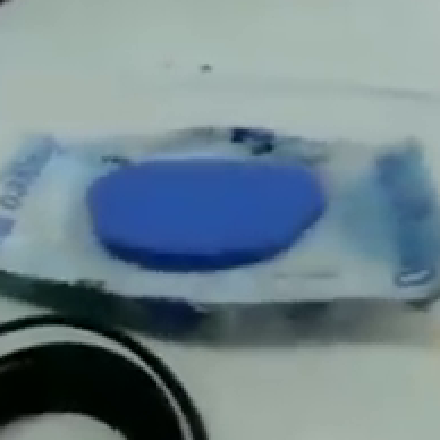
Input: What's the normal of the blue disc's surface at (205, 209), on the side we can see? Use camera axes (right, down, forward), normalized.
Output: [-0.07, -0.79, -0.61]
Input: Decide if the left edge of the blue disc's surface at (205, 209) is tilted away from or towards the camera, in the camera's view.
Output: away from the camera
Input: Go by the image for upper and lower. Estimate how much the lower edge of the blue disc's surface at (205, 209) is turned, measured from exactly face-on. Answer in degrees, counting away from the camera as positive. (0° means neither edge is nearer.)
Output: -54
